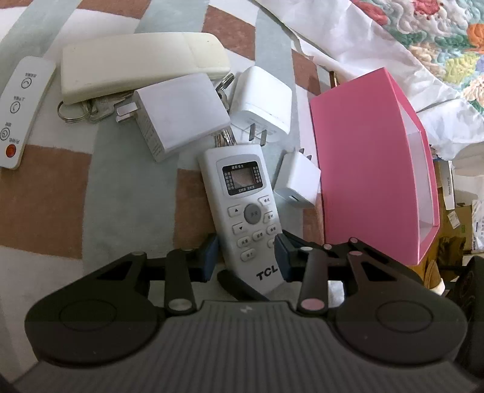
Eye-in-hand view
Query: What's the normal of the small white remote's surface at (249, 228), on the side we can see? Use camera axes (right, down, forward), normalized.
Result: x=0.52, y=-0.12, z=-0.85
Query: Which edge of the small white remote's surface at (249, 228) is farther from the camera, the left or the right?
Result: The right edge
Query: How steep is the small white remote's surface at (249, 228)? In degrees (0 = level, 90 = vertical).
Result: 3°
